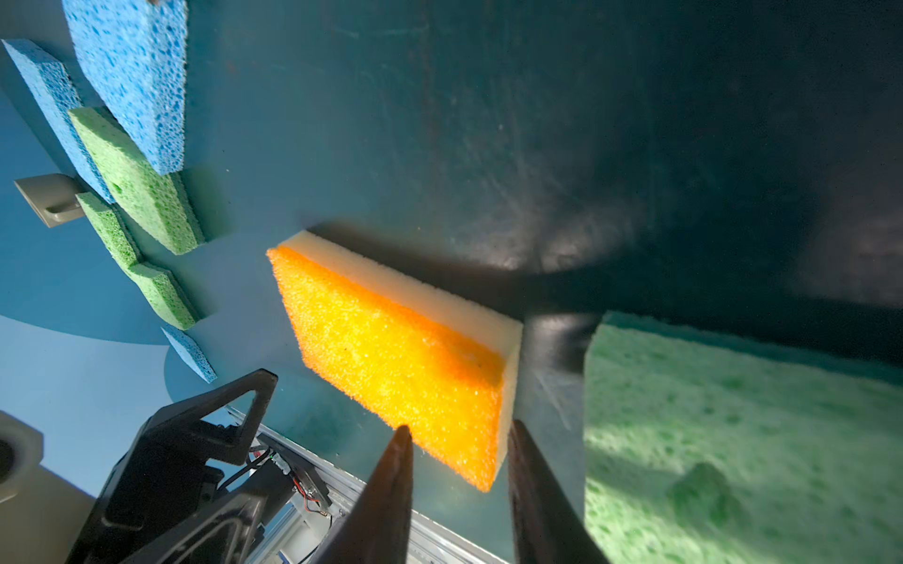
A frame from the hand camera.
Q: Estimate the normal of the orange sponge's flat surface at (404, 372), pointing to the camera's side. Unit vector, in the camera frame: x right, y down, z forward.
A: (-0.53, 0.47, -0.71)
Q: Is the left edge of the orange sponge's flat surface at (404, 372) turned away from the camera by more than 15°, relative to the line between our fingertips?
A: yes
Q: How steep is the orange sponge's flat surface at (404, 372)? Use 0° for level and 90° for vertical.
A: 3°
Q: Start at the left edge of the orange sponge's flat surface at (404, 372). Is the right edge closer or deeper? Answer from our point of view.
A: closer
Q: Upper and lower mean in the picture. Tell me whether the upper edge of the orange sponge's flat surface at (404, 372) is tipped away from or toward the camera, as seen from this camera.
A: toward
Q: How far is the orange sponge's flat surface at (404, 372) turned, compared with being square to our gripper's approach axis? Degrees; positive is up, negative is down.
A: -2
